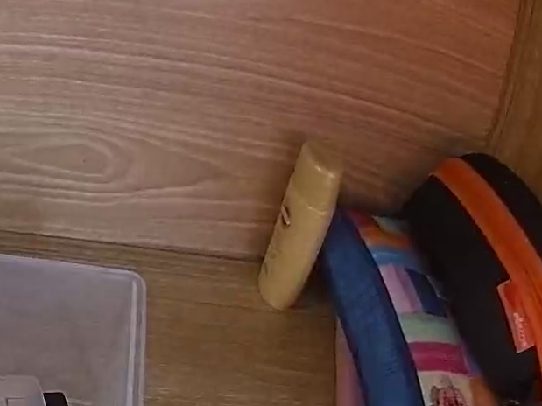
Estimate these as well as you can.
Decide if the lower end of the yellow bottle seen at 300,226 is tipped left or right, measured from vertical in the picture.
left

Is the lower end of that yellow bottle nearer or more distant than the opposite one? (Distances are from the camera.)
more distant

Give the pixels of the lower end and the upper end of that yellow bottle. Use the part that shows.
270,305 and 325,146

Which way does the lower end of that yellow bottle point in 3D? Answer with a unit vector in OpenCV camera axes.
(-0.28, 0.85, 0.45)

